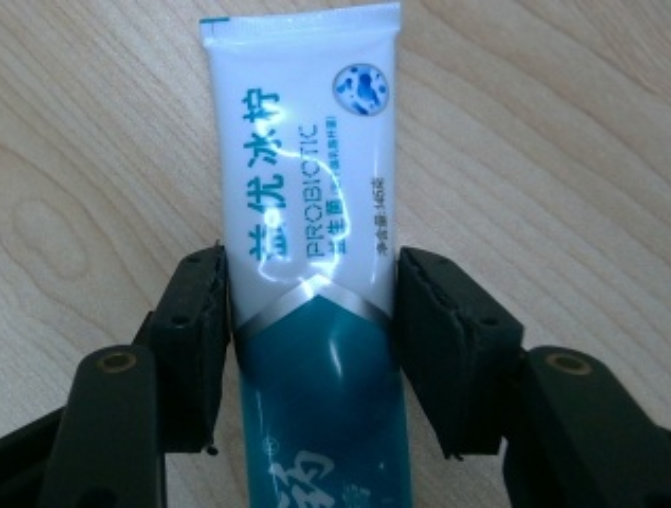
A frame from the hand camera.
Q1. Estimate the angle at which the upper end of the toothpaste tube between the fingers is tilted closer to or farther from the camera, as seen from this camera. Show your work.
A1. Ends: upper <297, 10>; lower <323, 507>
Axis, lower to upper (right, down, forward): (-0.06, -1.00, 0.08)
Result: 6 deg farther.

